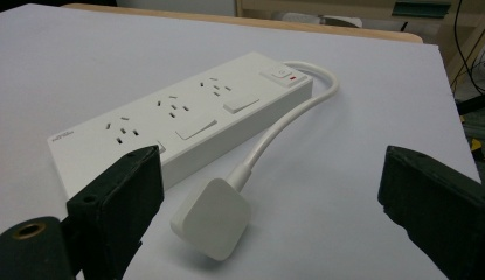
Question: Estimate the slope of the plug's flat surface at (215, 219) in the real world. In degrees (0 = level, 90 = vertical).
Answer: 56°.

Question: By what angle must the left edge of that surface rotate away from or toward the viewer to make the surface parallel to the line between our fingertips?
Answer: Turn it away from the viewer by 35°.

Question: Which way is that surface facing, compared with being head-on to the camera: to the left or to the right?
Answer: Right.

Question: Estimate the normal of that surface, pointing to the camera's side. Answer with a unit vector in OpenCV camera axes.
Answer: [0.57, -0.04, -0.82]

